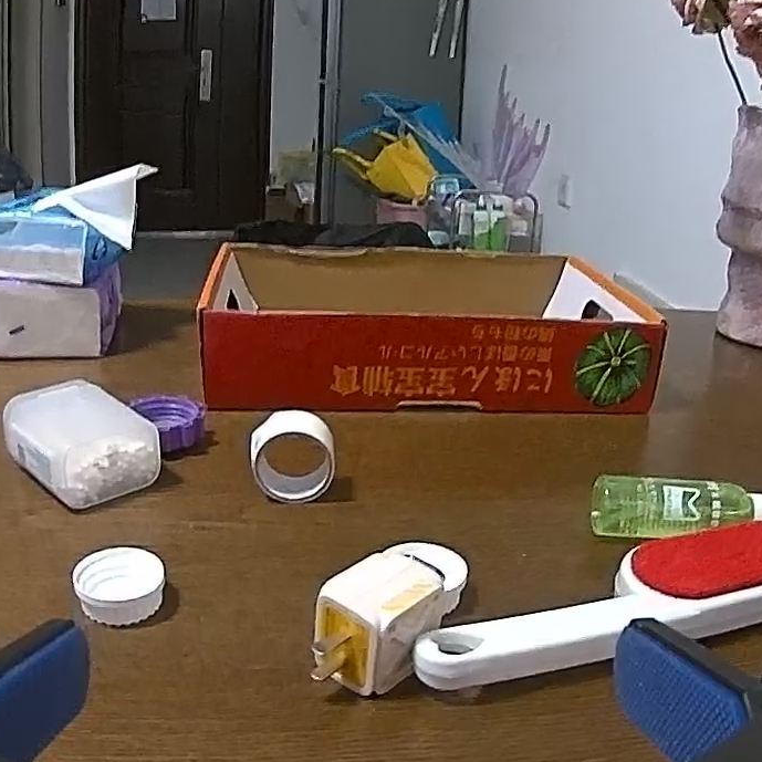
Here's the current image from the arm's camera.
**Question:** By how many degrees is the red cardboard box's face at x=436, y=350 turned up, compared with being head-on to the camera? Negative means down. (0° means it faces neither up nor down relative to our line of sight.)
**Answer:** -22

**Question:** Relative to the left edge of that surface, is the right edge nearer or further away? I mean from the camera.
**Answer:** further away

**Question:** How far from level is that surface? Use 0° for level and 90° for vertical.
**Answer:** 88°

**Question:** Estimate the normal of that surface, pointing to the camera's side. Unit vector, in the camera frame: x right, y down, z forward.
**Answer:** (0.10, 0.40, -0.91)

